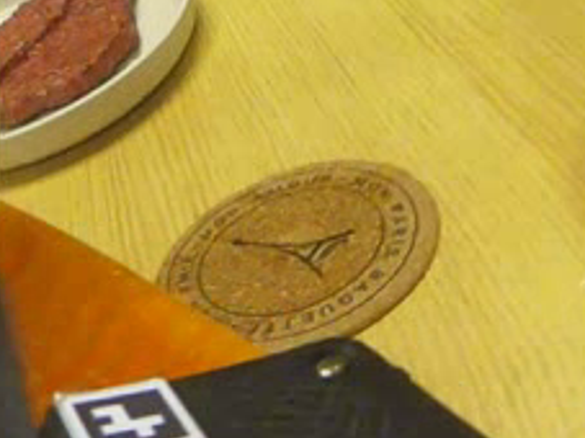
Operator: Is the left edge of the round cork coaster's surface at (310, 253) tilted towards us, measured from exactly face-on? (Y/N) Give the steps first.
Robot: Normal (right, down, forward): (-0.24, -0.71, -0.66)
Result: N
